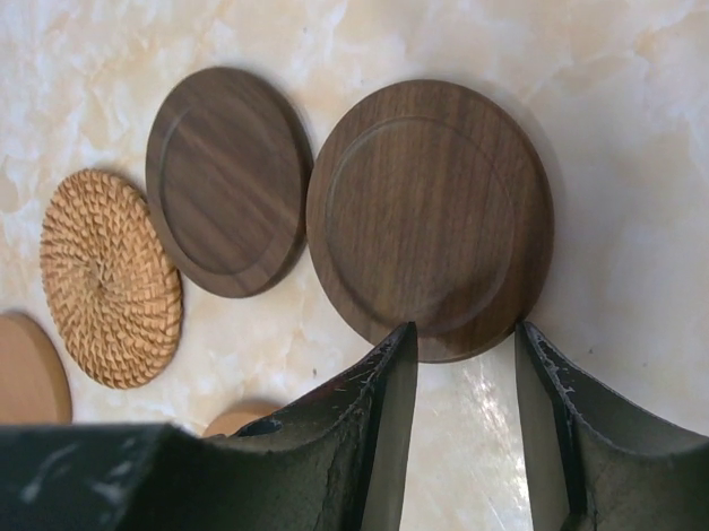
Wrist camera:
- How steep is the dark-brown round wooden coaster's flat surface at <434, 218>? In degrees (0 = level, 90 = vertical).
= 2 degrees
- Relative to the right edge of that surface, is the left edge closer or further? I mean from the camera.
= further
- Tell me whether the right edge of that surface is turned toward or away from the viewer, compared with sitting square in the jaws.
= toward the viewer
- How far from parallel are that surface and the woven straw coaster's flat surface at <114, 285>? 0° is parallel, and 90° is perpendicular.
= 2 degrees
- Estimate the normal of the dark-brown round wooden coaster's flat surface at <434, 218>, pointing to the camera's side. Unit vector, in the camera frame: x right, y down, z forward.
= [-0.60, 0.12, -0.79]
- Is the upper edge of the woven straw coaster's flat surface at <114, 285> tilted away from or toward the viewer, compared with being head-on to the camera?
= toward the viewer
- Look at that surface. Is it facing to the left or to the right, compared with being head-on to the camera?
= to the left
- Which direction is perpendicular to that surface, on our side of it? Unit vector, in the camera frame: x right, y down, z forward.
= [-0.62, 0.13, -0.77]
